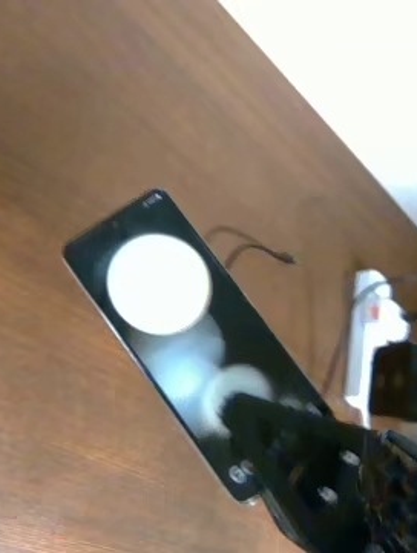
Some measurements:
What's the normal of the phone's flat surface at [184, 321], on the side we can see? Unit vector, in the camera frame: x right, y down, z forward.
[0.23, -0.23, -0.94]
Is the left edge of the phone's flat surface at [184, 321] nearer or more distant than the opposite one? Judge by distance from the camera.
Nearer
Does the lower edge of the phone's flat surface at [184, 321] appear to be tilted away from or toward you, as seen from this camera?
Toward
